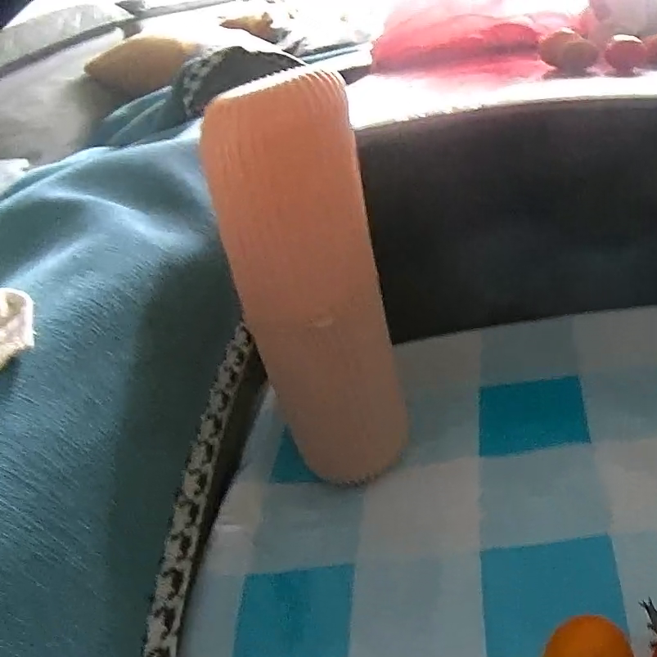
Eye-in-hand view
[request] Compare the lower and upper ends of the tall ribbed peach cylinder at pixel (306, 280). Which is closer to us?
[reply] upper
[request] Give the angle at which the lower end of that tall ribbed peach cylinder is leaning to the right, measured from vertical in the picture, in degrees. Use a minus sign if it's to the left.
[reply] 16
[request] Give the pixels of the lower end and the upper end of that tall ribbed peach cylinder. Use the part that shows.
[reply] (374, 480) and (260, 79)
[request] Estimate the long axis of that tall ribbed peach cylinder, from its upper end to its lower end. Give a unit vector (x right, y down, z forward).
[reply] [0.30, 0.84, 0.46]
